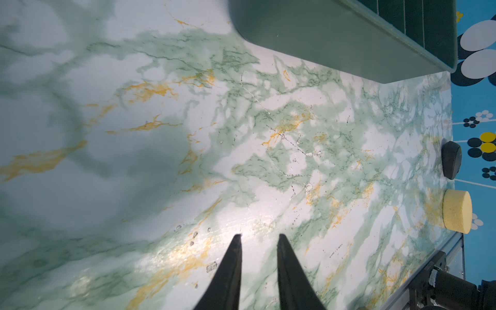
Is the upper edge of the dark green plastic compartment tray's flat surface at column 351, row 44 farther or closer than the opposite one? closer
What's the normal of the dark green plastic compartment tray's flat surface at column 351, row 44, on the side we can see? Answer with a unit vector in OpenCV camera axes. x=-0.02, y=0.99, z=0.16
